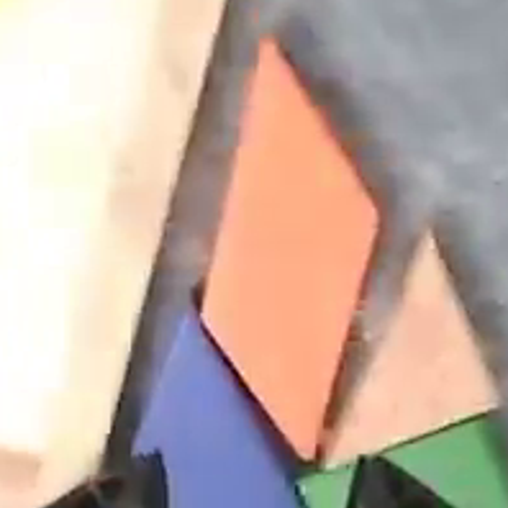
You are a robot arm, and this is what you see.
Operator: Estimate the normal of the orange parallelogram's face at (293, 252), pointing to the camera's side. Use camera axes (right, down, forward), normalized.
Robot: (-0.01, 0.36, -0.93)
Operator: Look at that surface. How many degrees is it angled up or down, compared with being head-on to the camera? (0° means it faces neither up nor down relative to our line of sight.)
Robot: Down by 21°.
